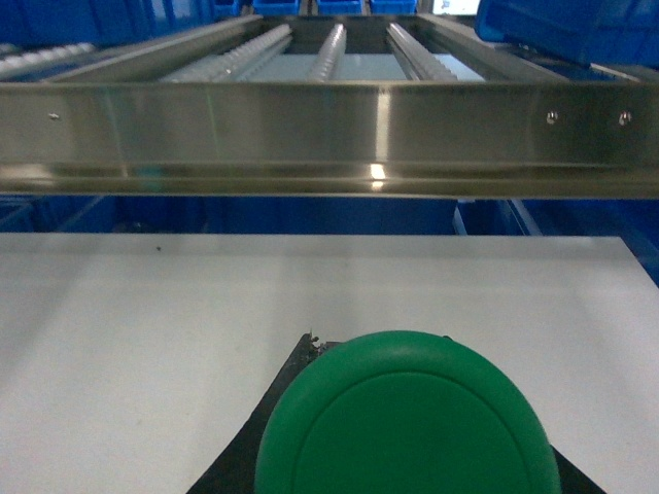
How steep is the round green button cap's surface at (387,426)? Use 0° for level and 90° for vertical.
40 deg

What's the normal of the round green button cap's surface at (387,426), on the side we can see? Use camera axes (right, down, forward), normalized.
x=-0.06, y=-0.15, z=-0.99

